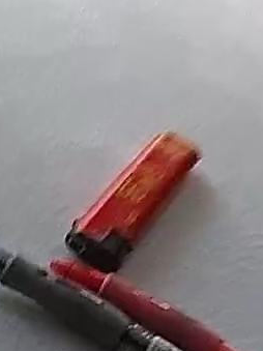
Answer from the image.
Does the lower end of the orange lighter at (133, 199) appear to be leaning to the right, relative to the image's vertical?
no
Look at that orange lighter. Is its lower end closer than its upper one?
yes
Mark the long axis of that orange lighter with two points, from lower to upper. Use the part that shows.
(86, 265) and (181, 135)
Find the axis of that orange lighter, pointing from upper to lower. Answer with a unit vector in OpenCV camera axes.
[-0.40, 0.56, -0.72]
